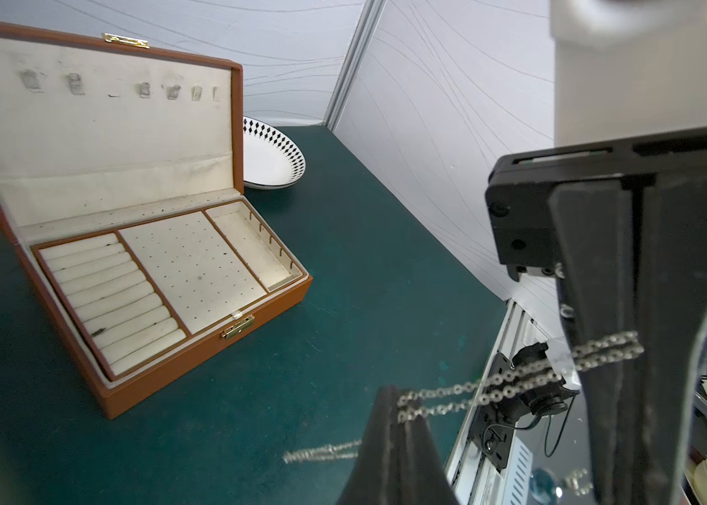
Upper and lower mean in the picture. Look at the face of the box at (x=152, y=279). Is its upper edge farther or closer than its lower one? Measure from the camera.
farther
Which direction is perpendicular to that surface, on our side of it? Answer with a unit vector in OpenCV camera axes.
[0.38, -0.63, -0.67]
